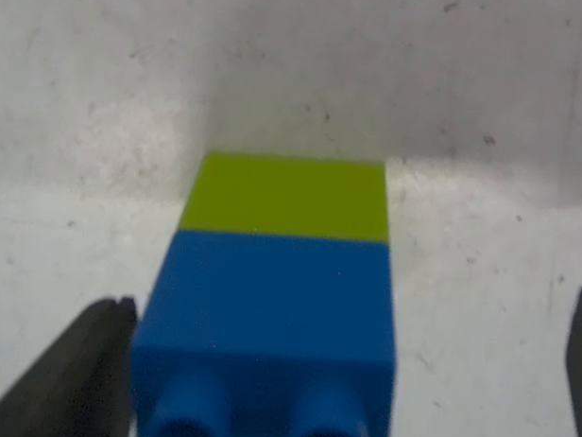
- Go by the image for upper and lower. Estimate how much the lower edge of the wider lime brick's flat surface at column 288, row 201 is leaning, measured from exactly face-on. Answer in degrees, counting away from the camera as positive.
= -52
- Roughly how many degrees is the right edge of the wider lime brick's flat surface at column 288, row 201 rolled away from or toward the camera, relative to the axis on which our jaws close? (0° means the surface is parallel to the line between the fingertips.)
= 5° away from the camera
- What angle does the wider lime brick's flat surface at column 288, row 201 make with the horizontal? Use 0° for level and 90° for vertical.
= 89°
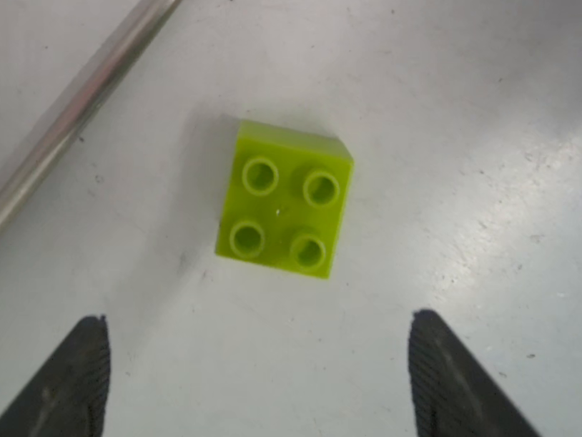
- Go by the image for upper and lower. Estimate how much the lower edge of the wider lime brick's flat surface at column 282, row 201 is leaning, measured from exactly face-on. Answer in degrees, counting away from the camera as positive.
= 22
